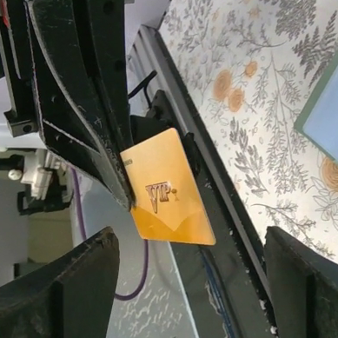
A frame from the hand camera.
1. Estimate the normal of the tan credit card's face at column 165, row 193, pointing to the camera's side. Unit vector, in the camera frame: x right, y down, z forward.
x=-0.83, y=0.20, z=-0.52
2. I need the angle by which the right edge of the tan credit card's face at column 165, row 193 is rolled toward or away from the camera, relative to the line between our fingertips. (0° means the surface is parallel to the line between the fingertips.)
52 degrees toward.
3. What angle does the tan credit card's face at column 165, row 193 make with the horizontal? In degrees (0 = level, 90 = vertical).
20 degrees.
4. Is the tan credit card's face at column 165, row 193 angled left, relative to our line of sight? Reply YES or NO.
YES
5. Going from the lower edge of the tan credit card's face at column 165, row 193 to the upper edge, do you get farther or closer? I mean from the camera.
Closer.
